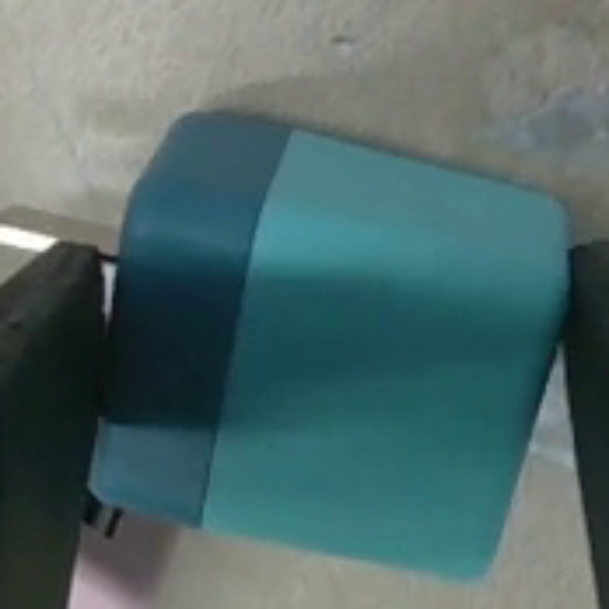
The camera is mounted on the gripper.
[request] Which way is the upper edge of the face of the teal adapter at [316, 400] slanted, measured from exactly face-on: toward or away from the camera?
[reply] Toward the camera
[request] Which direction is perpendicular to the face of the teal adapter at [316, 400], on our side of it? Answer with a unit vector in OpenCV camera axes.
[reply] x=-0.10, y=0.42, z=-0.90
